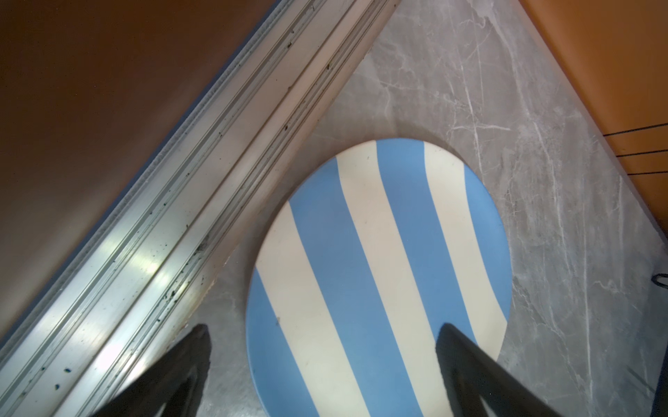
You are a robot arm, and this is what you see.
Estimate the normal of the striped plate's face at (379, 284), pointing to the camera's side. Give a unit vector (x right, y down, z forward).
[0.37, 0.04, -0.93]

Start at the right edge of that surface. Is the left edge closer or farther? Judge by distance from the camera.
Closer.

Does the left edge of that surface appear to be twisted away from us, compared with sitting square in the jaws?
No.

